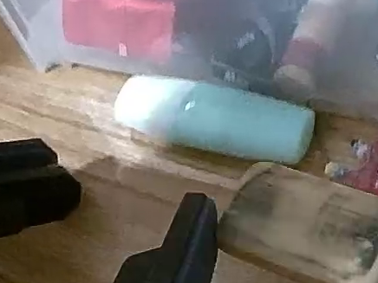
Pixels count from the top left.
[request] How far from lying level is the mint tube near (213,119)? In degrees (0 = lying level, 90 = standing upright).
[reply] 1 degree
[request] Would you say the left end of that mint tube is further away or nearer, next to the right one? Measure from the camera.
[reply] further away
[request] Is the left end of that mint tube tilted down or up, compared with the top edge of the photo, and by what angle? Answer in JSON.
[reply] {"direction": "up", "degrees": 13}
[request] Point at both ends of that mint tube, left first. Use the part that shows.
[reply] (115,97) and (312,140)
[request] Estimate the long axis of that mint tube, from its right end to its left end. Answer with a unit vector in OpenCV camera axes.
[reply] x=-0.86, y=-0.21, z=0.47
